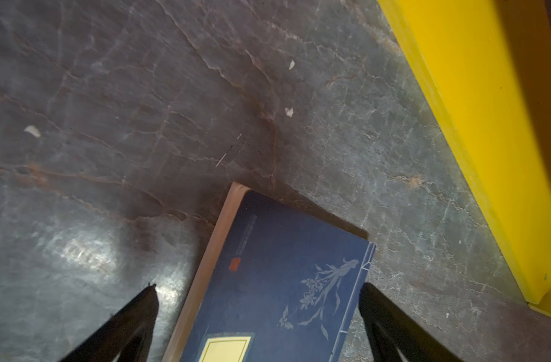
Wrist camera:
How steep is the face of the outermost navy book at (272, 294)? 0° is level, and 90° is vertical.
4 degrees.

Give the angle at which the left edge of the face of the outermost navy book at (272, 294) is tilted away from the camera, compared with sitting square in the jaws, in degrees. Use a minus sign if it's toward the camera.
-24

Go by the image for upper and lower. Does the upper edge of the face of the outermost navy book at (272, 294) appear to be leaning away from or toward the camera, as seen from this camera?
Toward.

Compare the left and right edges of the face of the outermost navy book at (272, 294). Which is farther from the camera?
Right.

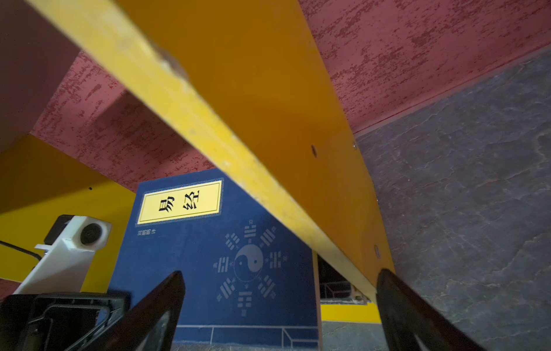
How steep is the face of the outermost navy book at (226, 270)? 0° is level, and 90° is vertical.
17 degrees.

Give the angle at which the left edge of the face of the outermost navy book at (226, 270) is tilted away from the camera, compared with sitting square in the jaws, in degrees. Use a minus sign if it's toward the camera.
20

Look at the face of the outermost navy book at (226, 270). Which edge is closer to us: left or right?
Right.

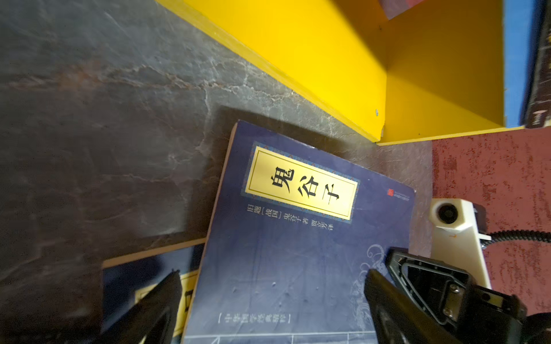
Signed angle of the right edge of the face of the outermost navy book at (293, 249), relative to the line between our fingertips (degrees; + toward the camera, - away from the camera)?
-25

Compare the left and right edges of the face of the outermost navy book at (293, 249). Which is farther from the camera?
Right.

